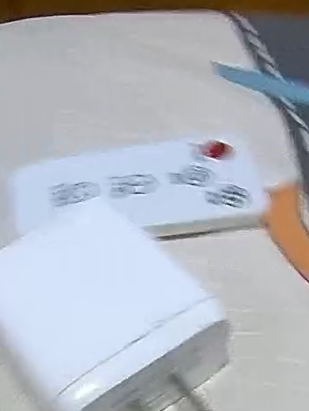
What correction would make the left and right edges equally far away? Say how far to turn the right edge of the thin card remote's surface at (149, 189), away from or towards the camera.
turn it away from the camera by 9 degrees
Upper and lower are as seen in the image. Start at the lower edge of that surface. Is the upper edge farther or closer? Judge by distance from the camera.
farther
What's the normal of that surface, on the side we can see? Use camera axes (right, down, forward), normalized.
x=-0.09, y=-0.76, z=-0.65
